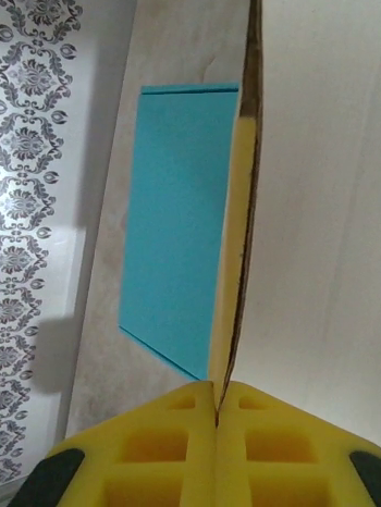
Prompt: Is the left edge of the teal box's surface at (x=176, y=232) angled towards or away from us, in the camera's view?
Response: Away

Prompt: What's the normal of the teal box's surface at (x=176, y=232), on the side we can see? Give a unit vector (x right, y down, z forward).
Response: x=-0.76, y=0.05, z=-0.65

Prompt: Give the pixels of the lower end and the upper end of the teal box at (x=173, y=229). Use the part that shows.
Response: (x=157, y=376) and (x=190, y=79)

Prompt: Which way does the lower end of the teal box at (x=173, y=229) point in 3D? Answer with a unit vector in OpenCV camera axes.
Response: x=-0.12, y=0.97, z=0.21

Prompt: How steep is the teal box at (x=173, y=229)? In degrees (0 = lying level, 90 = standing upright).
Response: 0°

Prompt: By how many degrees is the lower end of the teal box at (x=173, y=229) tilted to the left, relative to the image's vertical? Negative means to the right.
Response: 6

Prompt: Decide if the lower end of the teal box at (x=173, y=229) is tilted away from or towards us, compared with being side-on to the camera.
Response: Away

